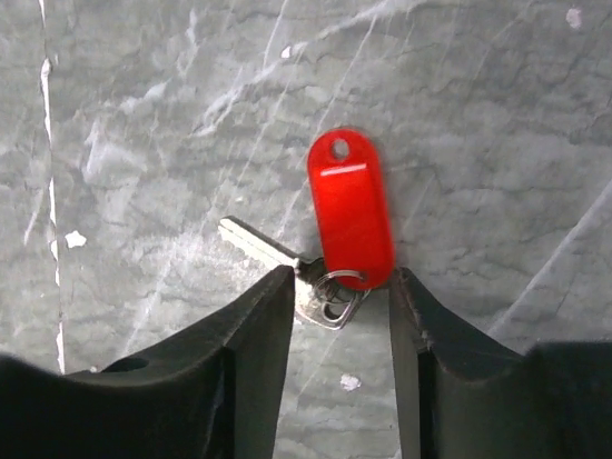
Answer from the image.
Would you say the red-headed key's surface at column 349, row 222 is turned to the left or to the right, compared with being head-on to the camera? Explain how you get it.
Normal (right, down, forward): (-0.27, 0.27, -0.92)
Result: left
